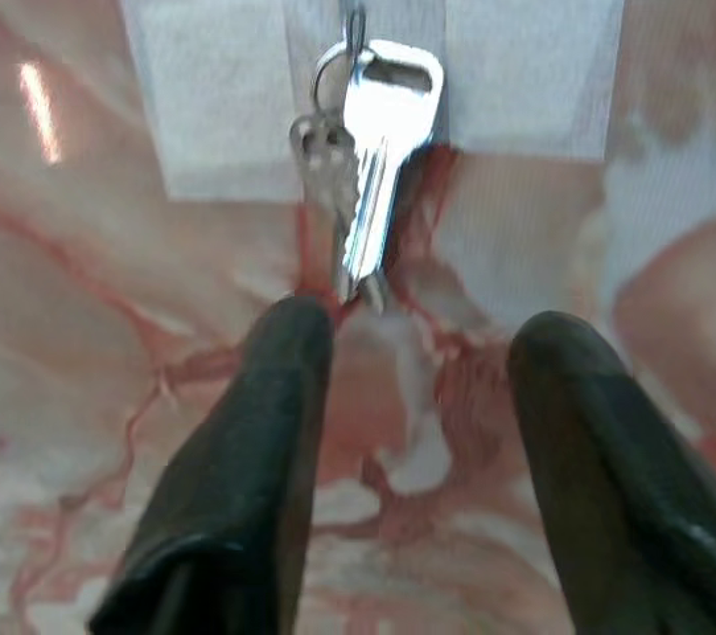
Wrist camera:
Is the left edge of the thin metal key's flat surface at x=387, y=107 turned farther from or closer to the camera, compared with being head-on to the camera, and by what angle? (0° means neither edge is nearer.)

Farther by 3 deg

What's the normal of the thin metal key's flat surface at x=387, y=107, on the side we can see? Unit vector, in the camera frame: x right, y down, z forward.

[-0.10, 0.15, -0.98]

